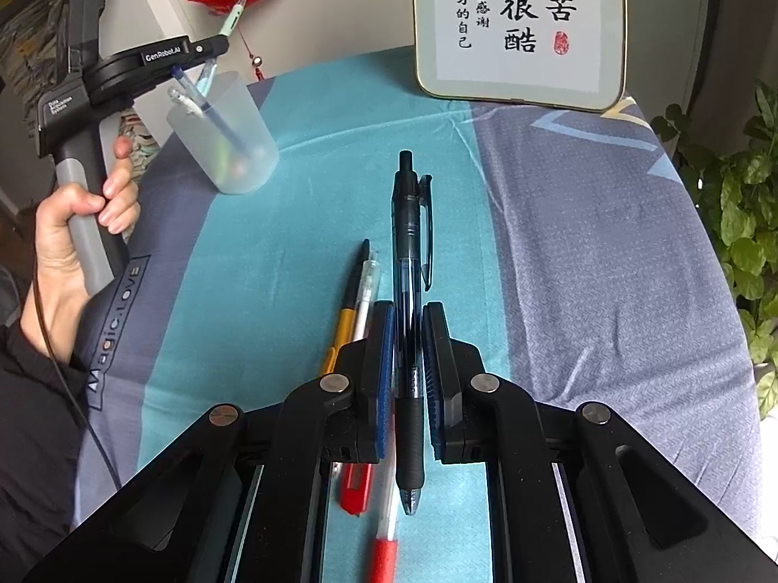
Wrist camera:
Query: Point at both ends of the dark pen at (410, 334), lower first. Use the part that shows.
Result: (409, 514) and (410, 151)
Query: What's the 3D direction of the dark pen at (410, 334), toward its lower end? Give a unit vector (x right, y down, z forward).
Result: [-0.02, 0.98, -0.17]
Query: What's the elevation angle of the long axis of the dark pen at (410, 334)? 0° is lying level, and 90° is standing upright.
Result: 17°
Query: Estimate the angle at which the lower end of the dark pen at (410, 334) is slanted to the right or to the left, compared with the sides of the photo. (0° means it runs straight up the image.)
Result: 0°
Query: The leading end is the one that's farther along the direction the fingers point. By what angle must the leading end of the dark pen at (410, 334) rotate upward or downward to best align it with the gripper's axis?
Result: turn it down by 54°
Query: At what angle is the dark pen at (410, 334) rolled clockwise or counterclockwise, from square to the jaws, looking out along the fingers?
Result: 0°
